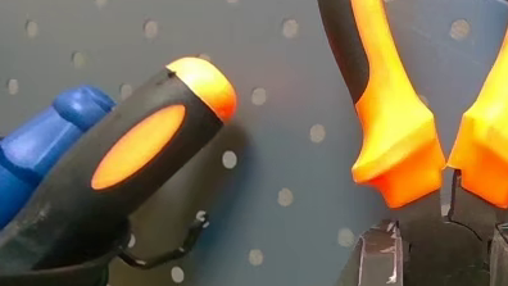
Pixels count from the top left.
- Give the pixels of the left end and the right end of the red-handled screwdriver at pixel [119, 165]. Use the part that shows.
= [5, 276] and [217, 69]
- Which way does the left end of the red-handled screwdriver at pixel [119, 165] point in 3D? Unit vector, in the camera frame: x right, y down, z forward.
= x=-0.69, y=0.72, z=-0.05
